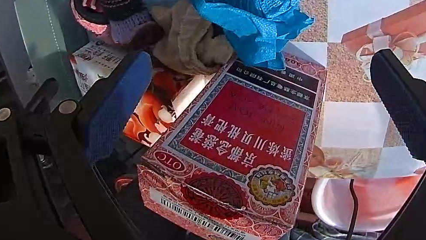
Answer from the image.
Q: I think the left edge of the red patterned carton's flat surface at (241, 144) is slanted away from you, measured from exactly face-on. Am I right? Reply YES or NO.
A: NO
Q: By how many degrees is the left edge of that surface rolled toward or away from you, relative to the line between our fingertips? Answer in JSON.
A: {"direction": "toward", "degrees": 16}
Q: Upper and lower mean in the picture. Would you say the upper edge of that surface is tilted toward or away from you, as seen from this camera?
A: Away.
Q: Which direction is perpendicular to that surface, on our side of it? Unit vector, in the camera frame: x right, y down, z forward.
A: (0.18, -0.61, -0.77)
